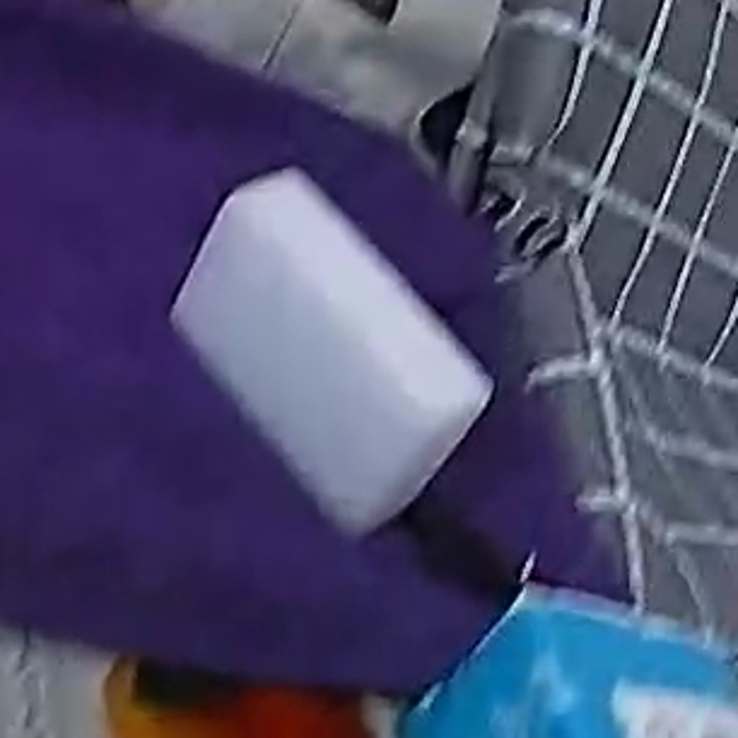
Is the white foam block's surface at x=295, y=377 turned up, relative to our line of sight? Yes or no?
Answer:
No
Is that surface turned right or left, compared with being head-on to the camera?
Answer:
Left
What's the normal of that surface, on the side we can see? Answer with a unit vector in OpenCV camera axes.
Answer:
x=-0.58, y=0.28, z=-0.76
